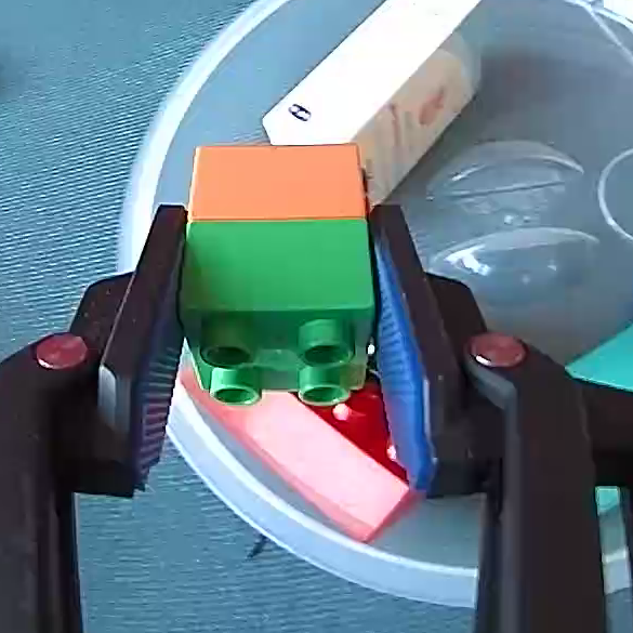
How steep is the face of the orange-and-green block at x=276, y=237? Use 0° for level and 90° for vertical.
11 deg
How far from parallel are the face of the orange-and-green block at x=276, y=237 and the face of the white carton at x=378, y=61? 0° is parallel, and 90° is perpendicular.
12 deg
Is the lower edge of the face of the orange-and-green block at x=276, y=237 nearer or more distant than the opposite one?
nearer
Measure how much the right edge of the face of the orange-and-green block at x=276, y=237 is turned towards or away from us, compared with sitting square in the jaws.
1 deg towards
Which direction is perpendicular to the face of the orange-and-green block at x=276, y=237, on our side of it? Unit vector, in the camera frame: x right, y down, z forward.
(0.03, -0.41, -0.91)
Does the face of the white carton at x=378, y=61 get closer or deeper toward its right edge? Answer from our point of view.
closer
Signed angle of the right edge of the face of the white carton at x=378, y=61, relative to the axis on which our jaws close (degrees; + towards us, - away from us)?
13
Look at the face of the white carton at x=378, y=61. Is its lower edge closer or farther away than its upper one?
closer
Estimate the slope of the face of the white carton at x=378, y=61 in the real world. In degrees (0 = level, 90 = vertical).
4 deg
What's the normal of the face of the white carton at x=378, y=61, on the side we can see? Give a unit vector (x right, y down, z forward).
(-0.17, -0.34, -0.92)
